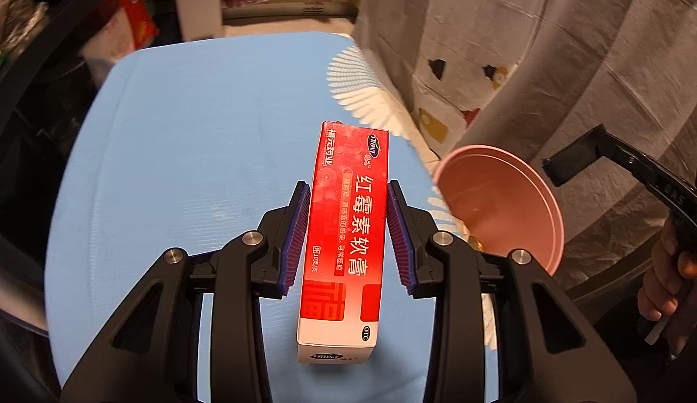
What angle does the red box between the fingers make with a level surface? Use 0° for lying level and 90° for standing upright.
10 deg.
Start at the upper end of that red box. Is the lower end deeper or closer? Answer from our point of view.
Closer.
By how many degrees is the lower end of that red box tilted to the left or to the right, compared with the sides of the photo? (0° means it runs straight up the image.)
To the left by 5 deg.
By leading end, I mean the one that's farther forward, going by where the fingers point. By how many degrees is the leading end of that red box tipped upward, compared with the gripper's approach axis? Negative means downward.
39
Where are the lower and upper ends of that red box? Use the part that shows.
[335, 366] and [354, 123]
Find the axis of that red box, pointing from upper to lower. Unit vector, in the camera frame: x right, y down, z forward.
(-0.07, 0.94, -0.32)
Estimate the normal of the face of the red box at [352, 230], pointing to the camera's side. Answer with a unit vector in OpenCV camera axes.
(0.16, -0.30, -0.94)
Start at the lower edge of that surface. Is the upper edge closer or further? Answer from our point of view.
Further.
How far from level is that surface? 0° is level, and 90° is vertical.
11 deg.
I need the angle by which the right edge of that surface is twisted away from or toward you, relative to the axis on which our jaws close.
Away from me by 8 deg.
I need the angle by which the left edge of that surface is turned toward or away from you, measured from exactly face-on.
Toward me by 10 deg.
